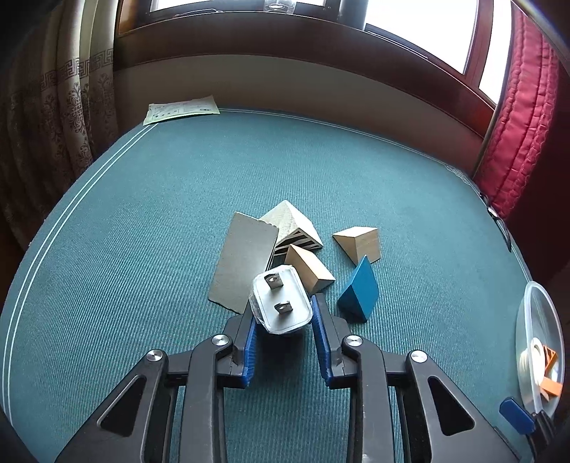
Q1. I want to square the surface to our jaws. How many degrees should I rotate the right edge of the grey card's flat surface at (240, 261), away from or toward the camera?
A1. Turn it away from the camera by 4°.

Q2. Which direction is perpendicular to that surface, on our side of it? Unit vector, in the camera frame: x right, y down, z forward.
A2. [-0.06, 0.01, -1.00]

